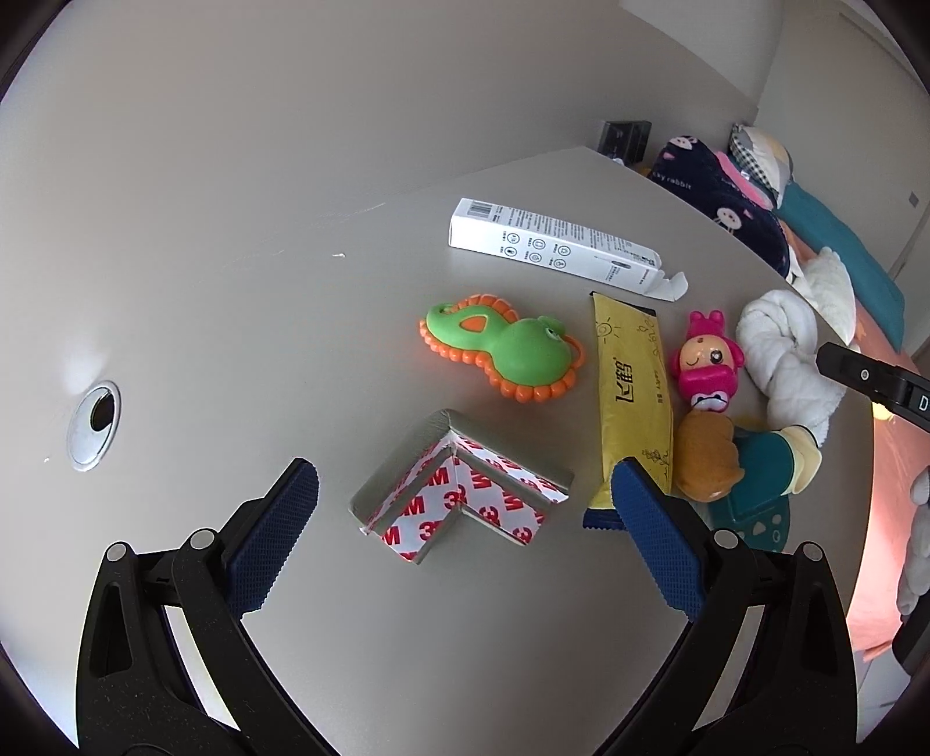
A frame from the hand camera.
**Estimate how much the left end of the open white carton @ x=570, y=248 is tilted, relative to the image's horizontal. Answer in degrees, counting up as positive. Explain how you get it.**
Ends: left x=450, y=218; right x=686, y=290
Result: 17

